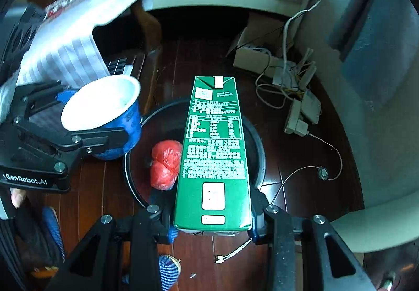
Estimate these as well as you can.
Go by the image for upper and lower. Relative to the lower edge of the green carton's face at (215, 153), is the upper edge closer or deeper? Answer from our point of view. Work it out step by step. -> Normal (right, down, forward): x=-0.01, y=-0.59, z=-0.80
Result: Deeper
